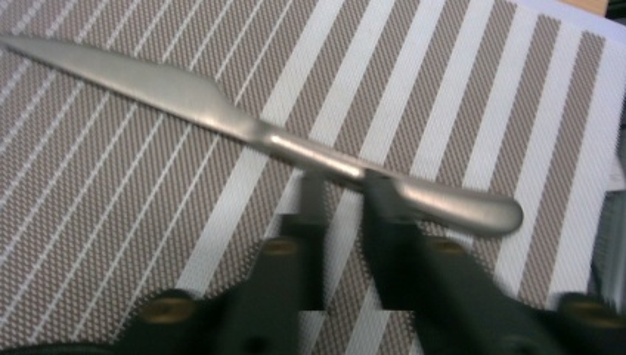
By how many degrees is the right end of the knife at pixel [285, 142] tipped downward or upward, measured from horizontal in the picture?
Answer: 22 degrees down
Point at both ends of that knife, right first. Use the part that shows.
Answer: [514, 237] and [4, 25]
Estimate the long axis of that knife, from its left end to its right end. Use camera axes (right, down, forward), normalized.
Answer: x=0.92, y=0.38, z=-0.04
